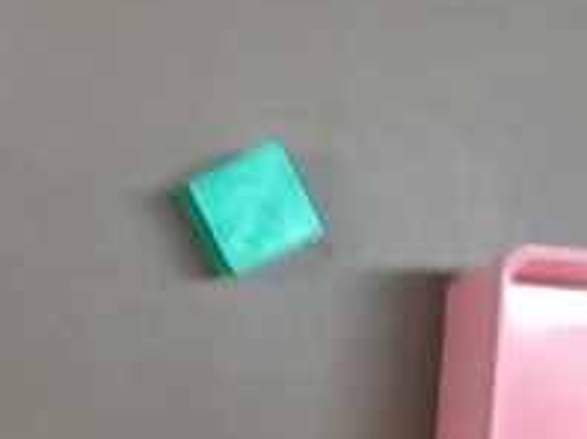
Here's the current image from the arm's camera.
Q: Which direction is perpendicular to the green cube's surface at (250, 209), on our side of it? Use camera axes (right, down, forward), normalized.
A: (0.19, -0.06, -0.98)
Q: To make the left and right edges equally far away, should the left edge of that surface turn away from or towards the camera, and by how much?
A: turn it 9° away from the camera
